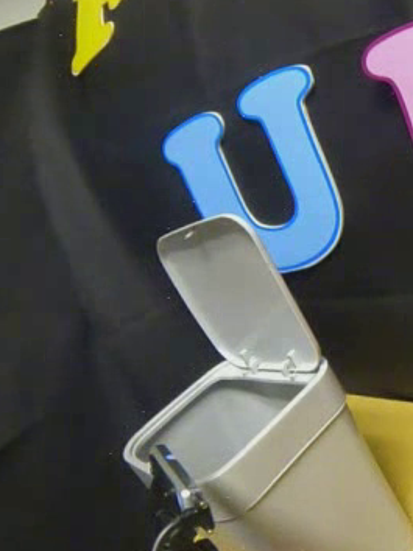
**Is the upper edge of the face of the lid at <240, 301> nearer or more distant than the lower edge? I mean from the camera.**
Nearer

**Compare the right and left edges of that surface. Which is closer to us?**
Right

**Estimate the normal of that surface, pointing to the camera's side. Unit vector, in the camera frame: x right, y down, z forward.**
x=-0.74, y=0.50, z=-0.44

